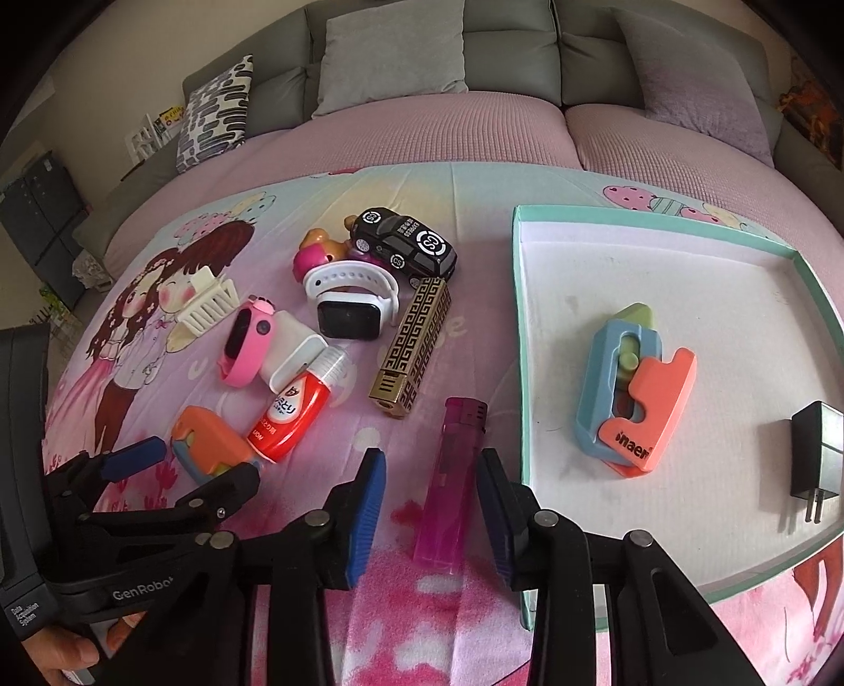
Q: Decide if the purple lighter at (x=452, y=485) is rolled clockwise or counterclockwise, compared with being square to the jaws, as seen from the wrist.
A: clockwise
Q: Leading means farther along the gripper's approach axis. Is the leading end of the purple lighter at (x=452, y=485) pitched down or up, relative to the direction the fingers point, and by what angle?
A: up by 46°
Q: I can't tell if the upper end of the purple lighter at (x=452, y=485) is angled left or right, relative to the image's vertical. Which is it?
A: right
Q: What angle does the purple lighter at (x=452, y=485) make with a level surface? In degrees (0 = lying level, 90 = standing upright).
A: 1°
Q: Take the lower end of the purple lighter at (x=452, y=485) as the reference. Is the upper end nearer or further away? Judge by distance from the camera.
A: further away
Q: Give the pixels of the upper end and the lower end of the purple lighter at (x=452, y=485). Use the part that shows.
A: (x=470, y=398) and (x=432, y=570)
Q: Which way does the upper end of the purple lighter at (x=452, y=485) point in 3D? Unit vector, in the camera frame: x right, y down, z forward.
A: x=0.24, y=-0.80, z=0.55
